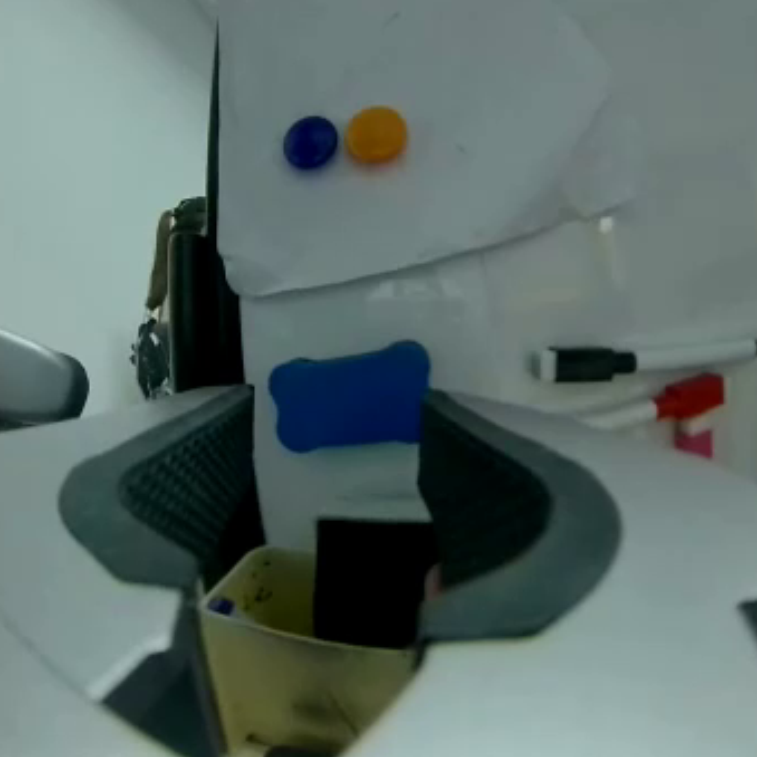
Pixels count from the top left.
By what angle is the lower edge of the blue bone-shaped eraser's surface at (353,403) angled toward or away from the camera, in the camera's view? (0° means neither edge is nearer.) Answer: Away from the camera by 12°
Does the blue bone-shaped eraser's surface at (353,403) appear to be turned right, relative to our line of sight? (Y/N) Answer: N
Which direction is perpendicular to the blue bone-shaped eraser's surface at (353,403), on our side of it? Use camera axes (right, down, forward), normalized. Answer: [-0.21, 0.13, -0.97]
